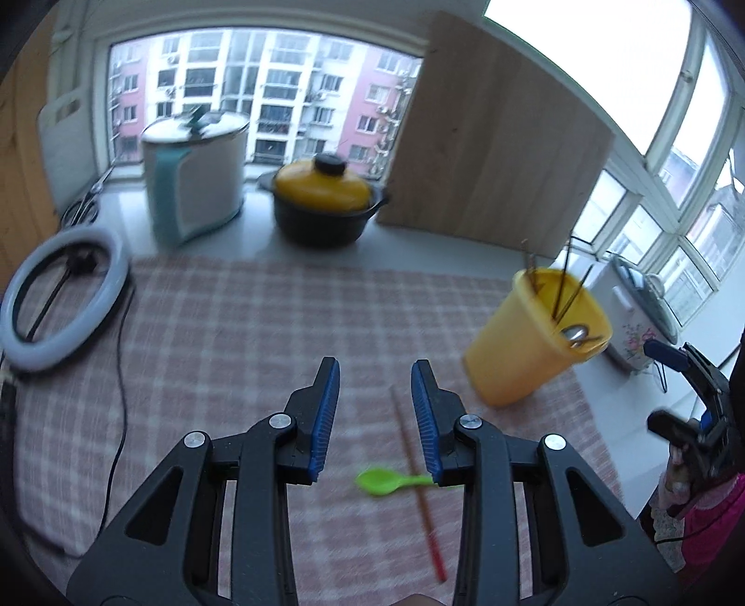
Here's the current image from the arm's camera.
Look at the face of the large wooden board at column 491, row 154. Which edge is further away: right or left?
Right
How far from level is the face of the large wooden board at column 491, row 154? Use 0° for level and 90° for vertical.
83 degrees
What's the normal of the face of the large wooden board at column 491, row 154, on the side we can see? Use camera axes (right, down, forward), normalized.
[0.22, 0.68, -0.71]
